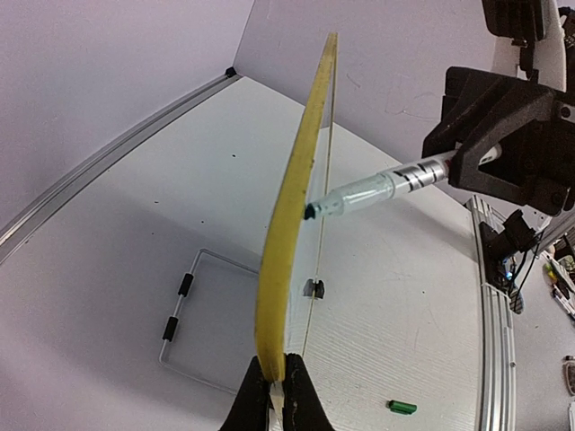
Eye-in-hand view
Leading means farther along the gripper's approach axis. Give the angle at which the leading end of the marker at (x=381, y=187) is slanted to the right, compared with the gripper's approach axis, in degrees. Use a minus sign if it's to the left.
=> 65
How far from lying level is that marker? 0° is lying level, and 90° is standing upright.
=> 14 deg
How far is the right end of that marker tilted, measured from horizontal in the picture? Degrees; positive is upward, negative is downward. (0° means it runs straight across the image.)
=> 19
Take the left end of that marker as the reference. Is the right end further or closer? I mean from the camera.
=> further
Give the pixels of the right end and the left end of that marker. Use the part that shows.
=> (x=459, y=160) and (x=303, y=214)
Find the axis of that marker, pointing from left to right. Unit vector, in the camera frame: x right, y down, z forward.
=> x=0.89, y=-0.30, z=0.35
